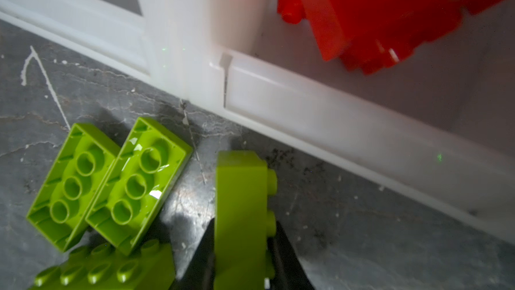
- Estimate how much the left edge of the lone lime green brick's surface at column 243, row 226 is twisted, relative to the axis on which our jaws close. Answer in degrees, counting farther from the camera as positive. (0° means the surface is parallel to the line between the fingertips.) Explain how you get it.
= Normal (right, down, forward): (0.19, 0.15, -0.97)
Line between the fingertips: (1.00, -0.01, 0.07)
Result: -7
